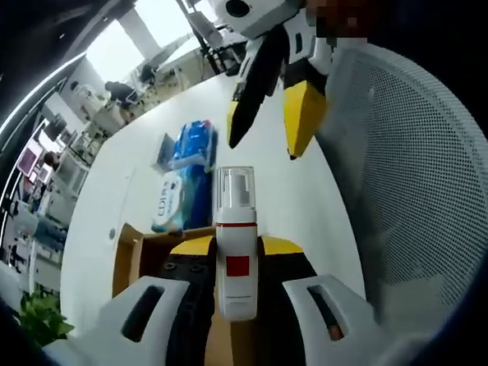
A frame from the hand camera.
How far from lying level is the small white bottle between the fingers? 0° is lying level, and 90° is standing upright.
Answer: 14 degrees.
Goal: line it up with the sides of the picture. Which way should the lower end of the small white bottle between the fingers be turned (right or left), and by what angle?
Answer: 0 degrees.
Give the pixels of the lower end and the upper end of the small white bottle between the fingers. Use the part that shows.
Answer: (x=236, y=321) and (x=237, y=166)
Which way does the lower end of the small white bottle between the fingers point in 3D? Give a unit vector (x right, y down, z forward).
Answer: (0.01, 0.96, -0.30)
